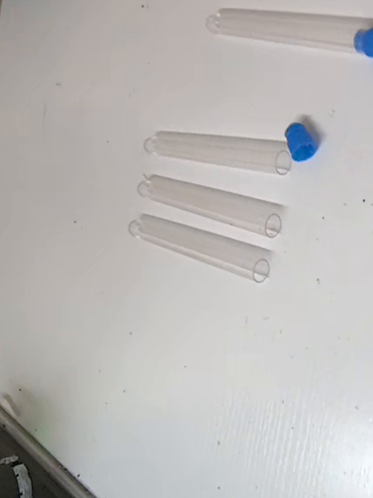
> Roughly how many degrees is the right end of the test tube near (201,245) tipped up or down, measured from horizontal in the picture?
19 deg down
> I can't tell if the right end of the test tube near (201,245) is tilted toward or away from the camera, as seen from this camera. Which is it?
toward the camera
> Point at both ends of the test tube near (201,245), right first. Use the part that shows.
(270,268) and (130,221)
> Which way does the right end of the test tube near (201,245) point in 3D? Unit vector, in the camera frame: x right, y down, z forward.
x=0.63, y=0.21, z=-0.75
